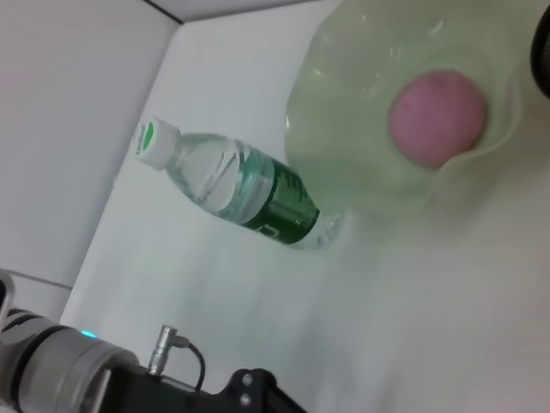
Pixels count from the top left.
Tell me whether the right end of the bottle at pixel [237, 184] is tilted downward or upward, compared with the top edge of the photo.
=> Downward
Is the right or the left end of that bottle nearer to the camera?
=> The left end
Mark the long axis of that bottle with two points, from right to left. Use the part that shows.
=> [332, 240] and [138, 126]
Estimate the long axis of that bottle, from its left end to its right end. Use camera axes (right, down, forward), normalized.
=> [0.76, 0.45, 0.47]
